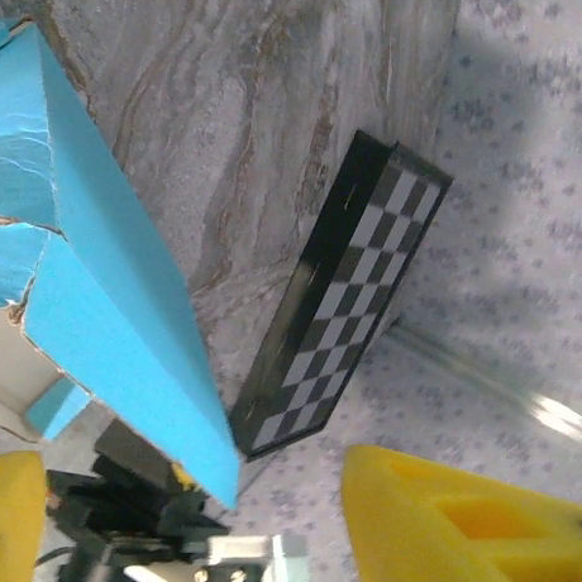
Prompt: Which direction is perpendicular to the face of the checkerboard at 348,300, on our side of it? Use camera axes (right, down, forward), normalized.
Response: x=0.77, y=0.46, z=-0.45

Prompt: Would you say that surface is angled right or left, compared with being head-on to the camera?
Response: right

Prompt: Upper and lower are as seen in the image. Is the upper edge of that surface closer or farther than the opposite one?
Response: closer

